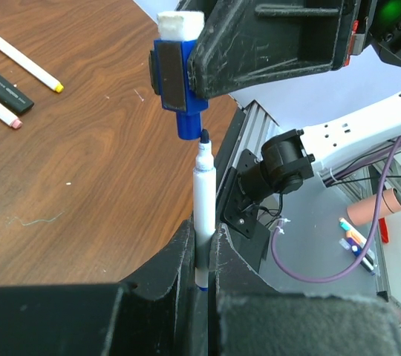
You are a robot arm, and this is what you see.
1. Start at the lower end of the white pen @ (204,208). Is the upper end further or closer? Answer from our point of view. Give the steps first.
Ends: upper (206,129); lower (202,290)
Axis, lower to upper (right, down, forward): [0.02, -0.91, -0.42]
Result: Closer
